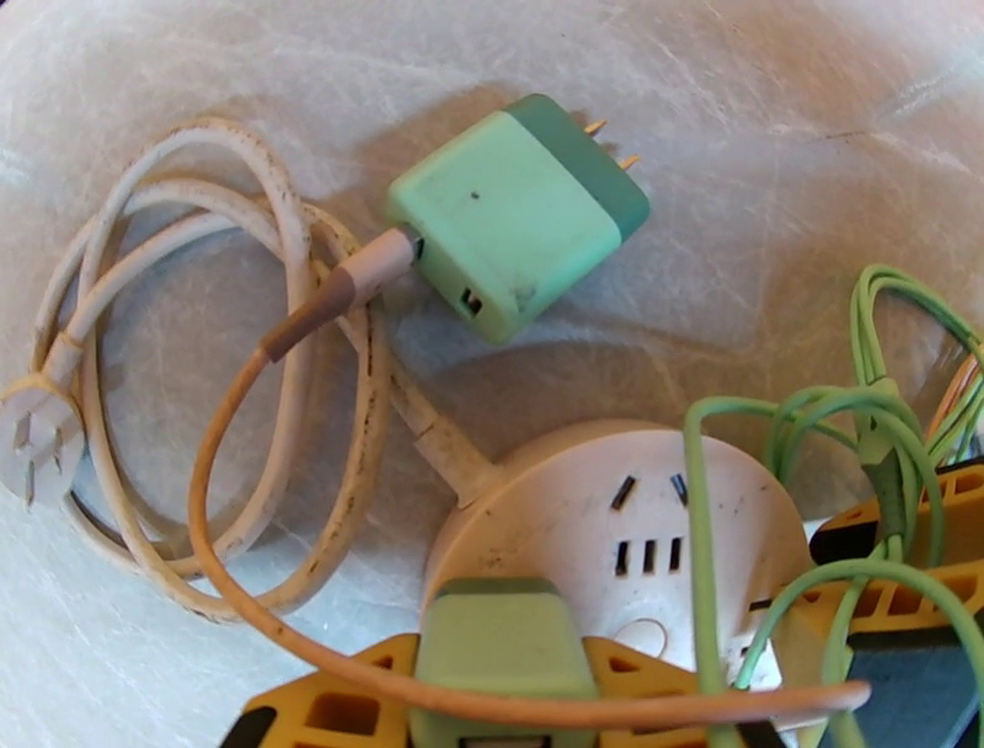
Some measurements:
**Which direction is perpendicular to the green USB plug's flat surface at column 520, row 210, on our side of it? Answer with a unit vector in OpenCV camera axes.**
[0.12, -0.05, -0.99]

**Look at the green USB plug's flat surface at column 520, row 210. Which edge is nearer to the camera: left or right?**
the left edge

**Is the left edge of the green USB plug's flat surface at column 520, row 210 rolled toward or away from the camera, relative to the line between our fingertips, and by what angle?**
toward the camera by 7°

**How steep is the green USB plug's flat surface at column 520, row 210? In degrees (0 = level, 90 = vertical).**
4°

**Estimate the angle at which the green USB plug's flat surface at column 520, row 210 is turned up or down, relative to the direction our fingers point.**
up by 28°

